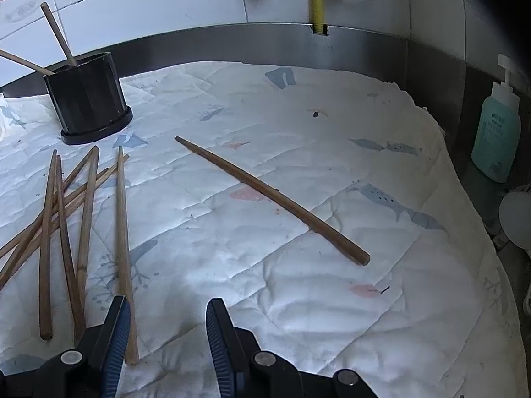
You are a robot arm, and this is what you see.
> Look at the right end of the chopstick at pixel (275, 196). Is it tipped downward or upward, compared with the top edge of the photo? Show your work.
Ends: right (368, 262); left (175, 137)
Result: Down.
